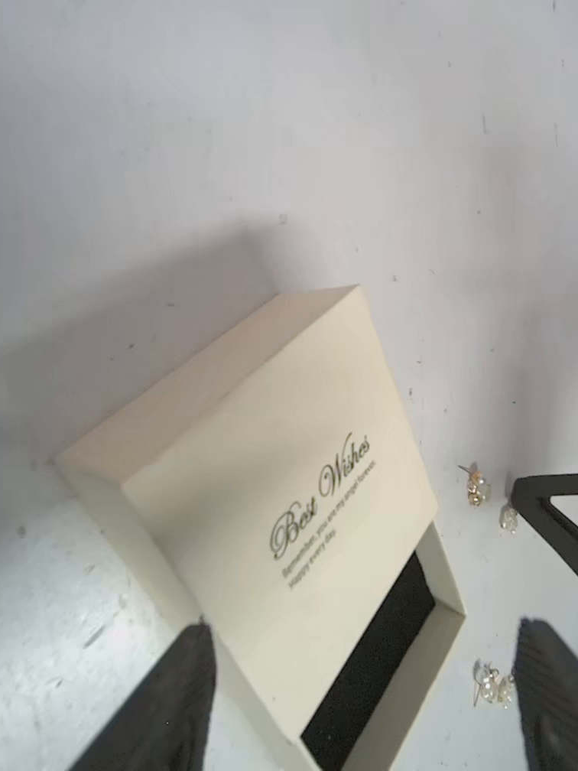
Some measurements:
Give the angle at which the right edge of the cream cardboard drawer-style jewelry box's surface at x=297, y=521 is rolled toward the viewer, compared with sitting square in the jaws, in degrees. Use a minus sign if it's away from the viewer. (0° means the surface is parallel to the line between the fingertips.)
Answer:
-47
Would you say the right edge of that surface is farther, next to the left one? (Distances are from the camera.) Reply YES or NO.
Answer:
YES
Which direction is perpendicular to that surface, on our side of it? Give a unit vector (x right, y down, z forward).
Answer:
x=0.68, y=0.06, z=-0.73
